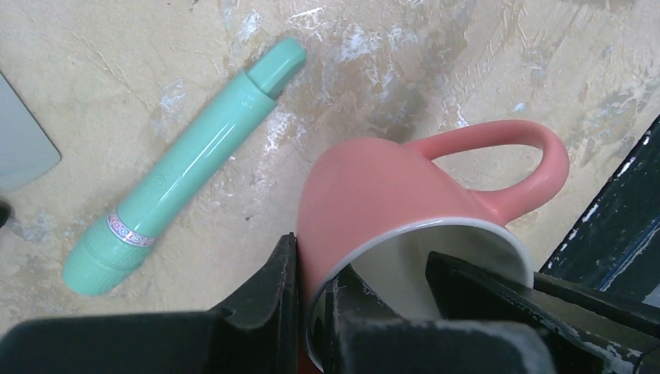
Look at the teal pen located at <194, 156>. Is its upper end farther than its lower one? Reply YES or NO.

NO

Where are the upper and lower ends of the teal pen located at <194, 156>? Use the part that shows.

<296, 42> and <75, 291>

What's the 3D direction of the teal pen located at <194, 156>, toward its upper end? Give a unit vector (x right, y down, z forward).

x=0.70, y=-0.70, z=-0.16

